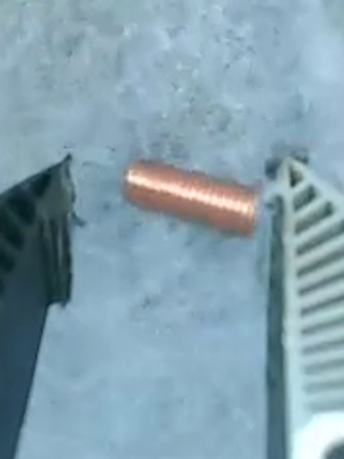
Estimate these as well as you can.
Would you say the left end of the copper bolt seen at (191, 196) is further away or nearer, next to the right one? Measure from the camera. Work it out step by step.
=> Ends: left (124, 178); right (259, 215)
Axis, right to left (right, down, forward): [-0.95, -0.26, 0.19]
Result: further away
